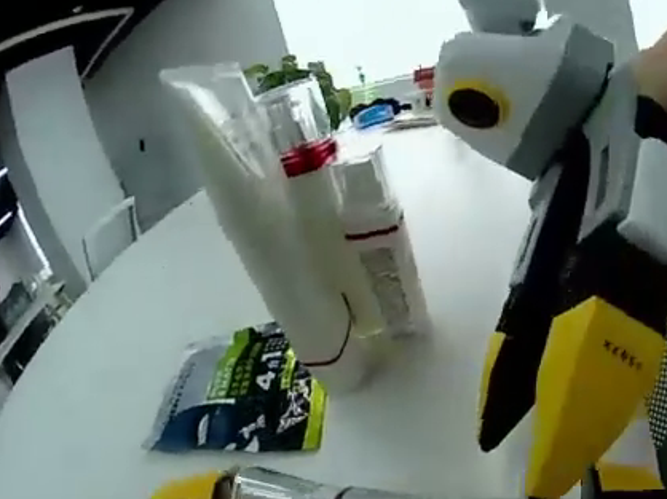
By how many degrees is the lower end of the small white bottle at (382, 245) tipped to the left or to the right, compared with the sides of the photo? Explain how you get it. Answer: Ends: lower (409, 336); upper (354, 155)
Result: To the right by 17°
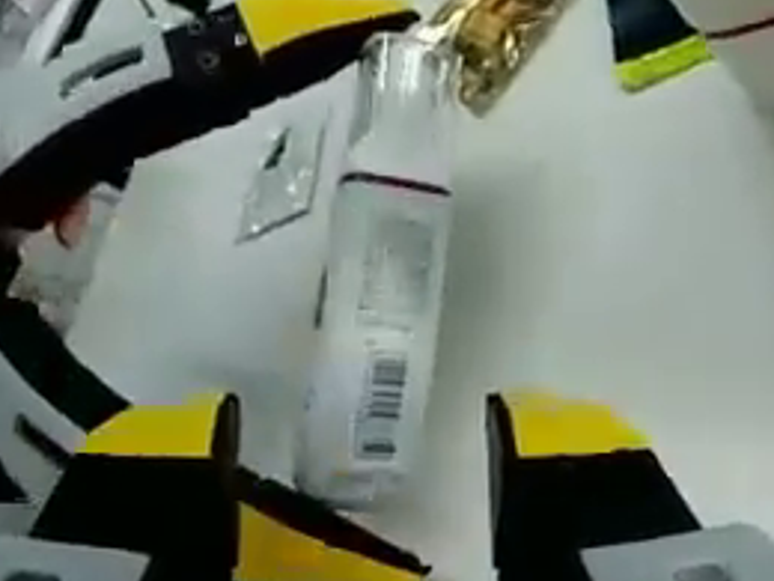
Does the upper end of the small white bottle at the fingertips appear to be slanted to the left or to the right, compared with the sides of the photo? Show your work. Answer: Ends: upper (418, 38); lower (350, 506)
Result: To the right
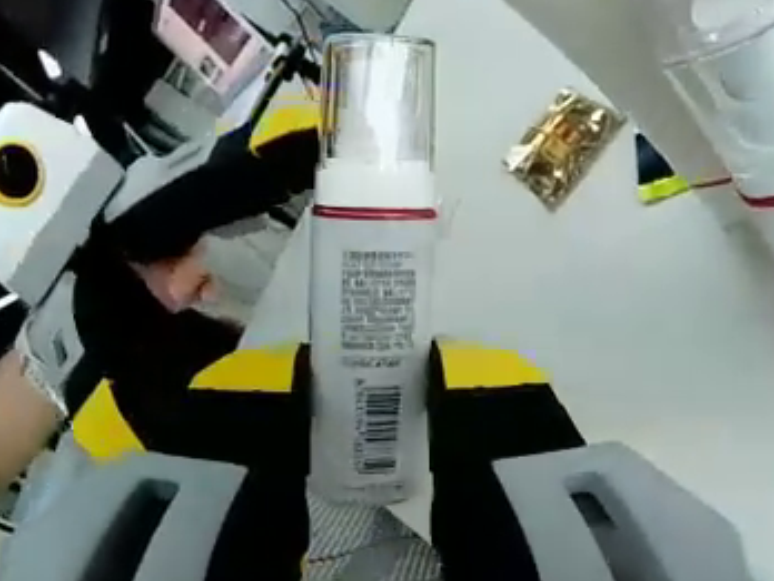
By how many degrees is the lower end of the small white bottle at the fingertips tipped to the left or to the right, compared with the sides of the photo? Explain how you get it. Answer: Ends: lower (373, 504); upper (367, 36)
Result: To the right by 1°
